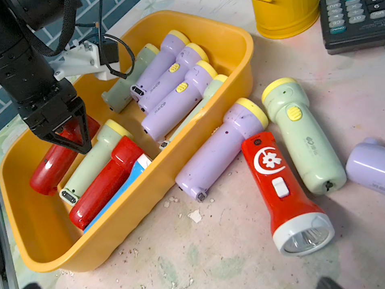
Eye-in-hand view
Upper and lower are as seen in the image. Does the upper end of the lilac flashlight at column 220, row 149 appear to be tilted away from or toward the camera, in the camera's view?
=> Away from the camera.
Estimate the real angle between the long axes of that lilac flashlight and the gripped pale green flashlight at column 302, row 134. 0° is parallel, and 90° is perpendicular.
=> 58 deg.
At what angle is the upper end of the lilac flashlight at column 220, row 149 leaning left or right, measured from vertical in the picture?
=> 38 deg right.
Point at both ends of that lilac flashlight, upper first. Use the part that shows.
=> column 255, row 104 and column 185, row 193
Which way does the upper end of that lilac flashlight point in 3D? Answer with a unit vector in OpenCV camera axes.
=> [0.64, -0.76, 0.10]
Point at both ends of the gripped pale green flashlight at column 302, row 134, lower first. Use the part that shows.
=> column 332, row 191 and column 273, row 81
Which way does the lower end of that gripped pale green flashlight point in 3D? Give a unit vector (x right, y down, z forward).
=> [0.20, 0.80, -0.56]
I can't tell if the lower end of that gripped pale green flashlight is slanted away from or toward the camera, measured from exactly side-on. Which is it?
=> Toward the camera.
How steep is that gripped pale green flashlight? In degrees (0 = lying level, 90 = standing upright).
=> 4 deg.
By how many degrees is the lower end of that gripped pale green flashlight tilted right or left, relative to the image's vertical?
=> 28 deg right.
